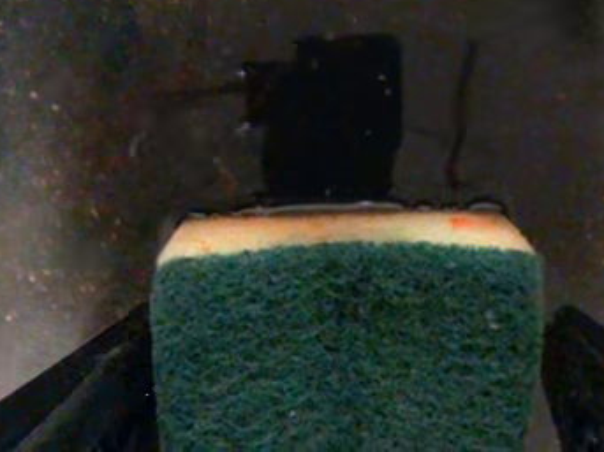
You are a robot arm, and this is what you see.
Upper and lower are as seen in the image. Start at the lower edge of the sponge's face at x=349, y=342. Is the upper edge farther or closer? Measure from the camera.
closer
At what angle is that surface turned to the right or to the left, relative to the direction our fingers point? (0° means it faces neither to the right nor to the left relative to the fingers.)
right by 4°
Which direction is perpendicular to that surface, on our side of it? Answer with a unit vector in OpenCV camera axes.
[-0.03, 0.21, -0.98]
